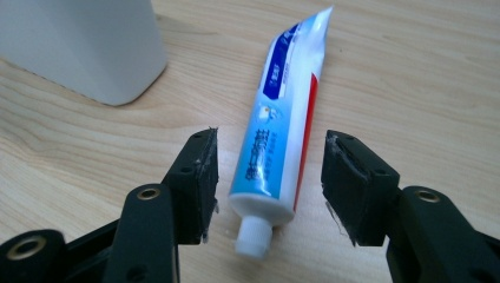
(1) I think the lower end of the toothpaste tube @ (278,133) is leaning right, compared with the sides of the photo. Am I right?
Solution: no
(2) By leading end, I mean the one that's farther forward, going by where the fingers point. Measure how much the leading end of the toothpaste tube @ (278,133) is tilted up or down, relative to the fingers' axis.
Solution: up by 43°
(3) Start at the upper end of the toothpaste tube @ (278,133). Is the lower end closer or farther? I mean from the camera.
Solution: closer
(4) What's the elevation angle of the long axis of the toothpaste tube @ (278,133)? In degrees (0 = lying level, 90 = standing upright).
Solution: 2°
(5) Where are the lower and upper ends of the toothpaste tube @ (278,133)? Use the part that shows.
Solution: (250,256) and (308,3)
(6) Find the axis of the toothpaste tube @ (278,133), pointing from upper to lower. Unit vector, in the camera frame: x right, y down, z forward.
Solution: (-0.24, 0.84, -0.49)
